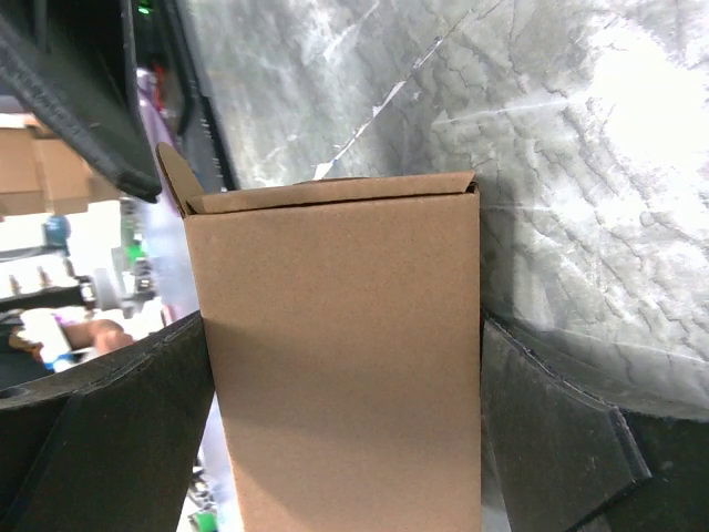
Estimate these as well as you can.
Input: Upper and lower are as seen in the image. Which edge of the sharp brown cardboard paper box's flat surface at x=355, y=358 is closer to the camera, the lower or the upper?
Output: upper
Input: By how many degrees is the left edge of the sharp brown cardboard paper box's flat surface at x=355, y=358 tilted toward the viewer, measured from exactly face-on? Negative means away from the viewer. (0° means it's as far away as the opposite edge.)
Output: -1
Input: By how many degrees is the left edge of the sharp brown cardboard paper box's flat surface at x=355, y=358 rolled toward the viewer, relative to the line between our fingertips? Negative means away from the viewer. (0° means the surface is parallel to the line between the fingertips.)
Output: 0
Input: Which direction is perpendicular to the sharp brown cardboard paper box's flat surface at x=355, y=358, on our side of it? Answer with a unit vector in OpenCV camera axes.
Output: (-0.02, 0.26, -0.96)
